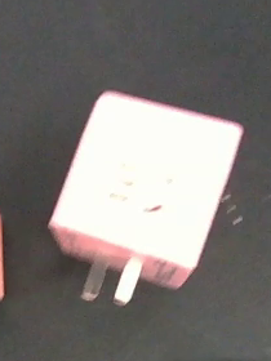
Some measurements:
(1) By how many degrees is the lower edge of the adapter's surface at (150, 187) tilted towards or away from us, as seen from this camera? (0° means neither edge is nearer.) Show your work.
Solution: Normal (right, down, forward): [0.03, -0.33, -0.94]
Result: Towards us by 19°
